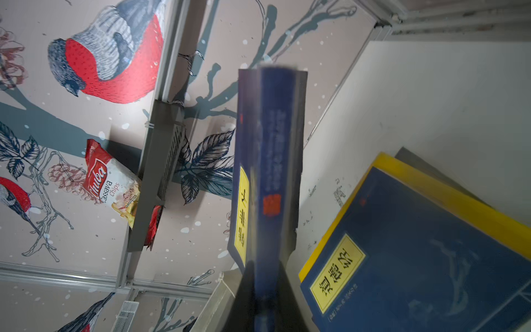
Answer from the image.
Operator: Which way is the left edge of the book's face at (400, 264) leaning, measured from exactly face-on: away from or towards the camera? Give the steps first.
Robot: Normal (right, down, forward): (-0.86, -0.22, -0.47)
Result: Away.
